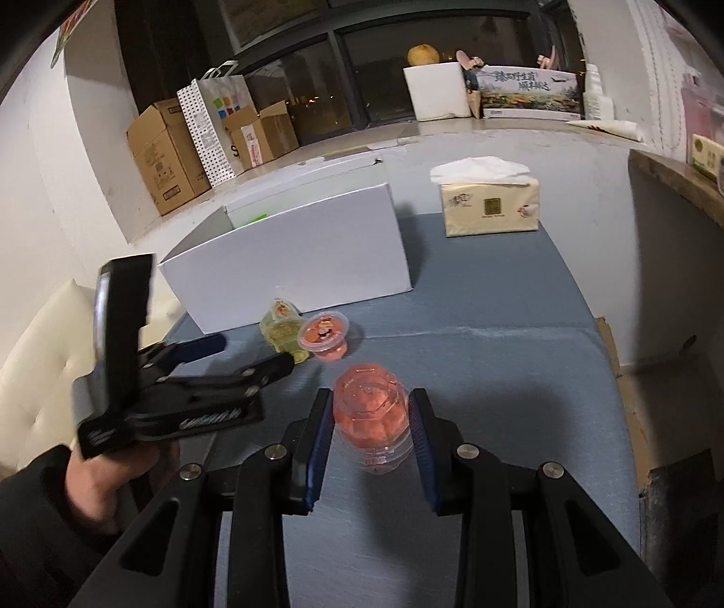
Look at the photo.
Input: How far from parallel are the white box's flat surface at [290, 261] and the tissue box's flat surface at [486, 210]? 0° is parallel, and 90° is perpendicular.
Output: 9 degrees
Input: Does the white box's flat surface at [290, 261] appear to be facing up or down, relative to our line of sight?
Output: down
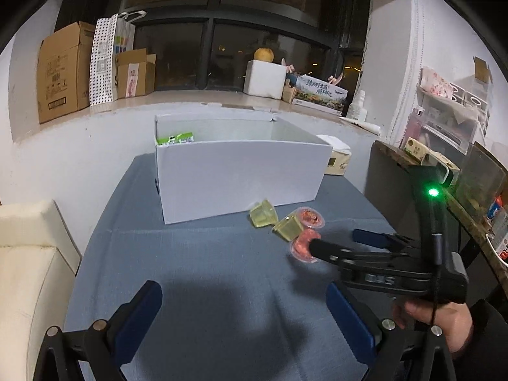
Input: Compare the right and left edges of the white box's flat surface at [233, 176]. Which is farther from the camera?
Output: right
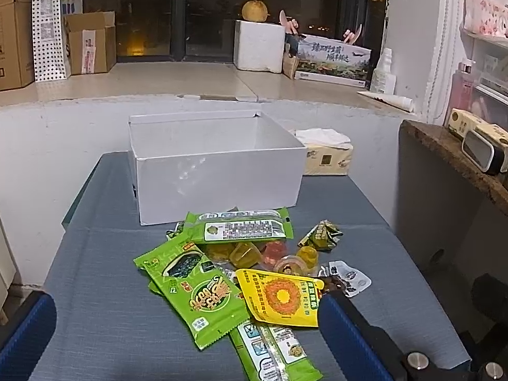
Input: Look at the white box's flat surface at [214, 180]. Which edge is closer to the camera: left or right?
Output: left
